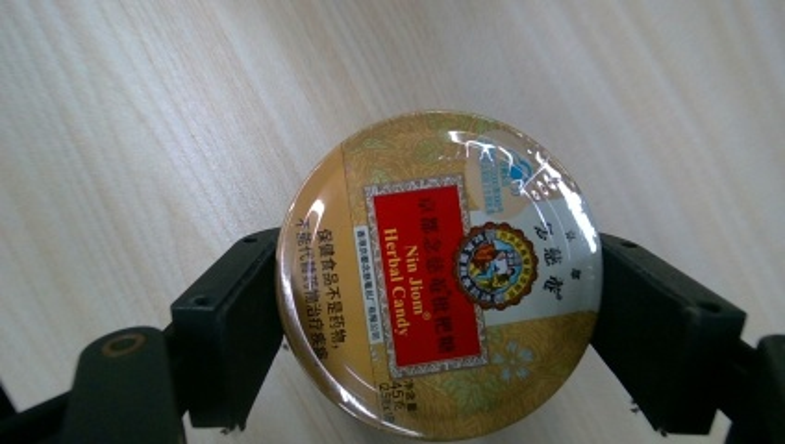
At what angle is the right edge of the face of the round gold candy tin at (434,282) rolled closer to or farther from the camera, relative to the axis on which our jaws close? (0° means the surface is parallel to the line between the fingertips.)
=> 1° farther.
